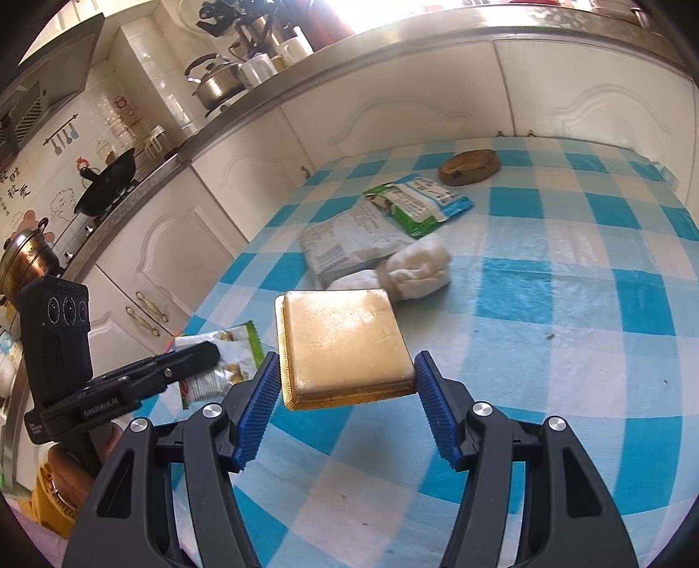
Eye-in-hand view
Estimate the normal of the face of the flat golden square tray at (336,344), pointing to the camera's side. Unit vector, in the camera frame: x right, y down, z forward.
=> x=0.06, y=-0.67, z=-0.74
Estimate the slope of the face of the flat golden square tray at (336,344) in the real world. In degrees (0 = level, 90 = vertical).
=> 26°
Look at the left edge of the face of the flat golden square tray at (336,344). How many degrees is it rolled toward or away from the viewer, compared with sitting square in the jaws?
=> Toward by 4°
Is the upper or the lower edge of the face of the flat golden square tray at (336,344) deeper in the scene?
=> Upper
